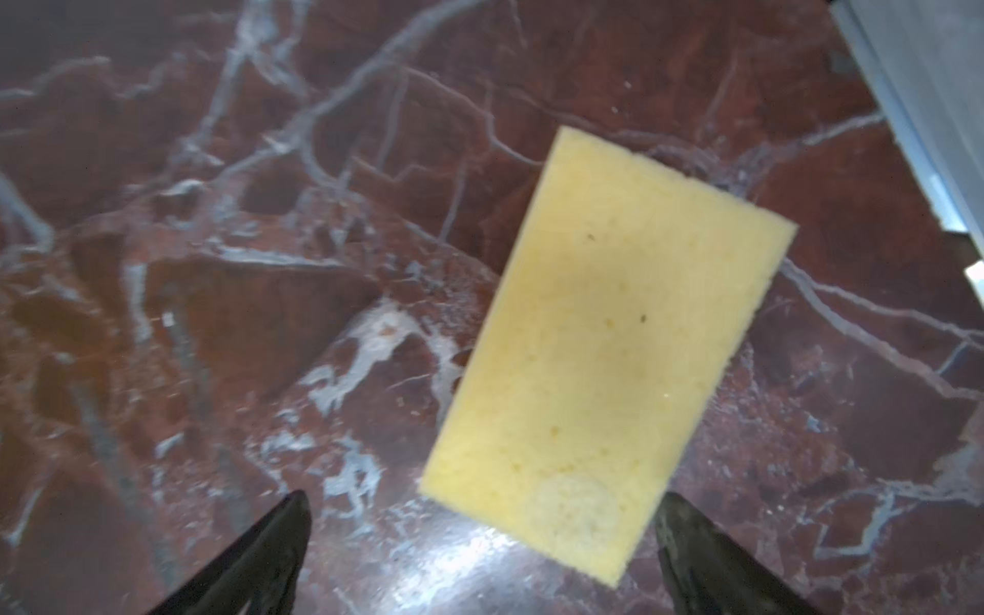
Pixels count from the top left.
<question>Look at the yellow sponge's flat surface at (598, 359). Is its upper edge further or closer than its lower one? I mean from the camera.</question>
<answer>closer</answer>
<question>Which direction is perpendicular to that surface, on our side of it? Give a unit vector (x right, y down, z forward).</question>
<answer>(-0.05, 0.11, -0.99)</answer>
